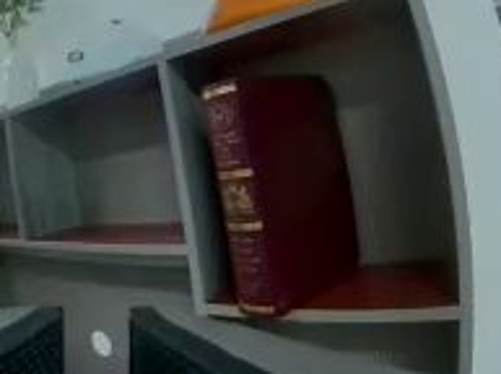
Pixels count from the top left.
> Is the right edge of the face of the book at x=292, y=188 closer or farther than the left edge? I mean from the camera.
Farther.
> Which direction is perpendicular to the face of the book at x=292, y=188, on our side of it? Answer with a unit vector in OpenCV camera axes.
[0.71, -0.06, -0.70]
